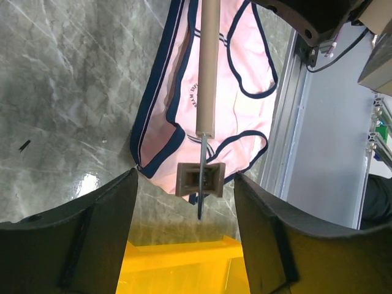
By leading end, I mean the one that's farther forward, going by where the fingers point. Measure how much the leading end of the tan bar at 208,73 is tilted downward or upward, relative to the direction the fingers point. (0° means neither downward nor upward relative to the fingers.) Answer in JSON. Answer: {"direction": "up", "degrees": 38}
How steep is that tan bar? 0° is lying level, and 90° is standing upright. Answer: 3°
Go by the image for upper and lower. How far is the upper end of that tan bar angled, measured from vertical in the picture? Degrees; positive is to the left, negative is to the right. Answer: -3
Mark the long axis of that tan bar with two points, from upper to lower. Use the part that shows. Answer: 212,0 and 204,137
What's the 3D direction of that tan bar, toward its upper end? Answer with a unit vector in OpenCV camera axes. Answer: [0.06, -1.00, 0.04]
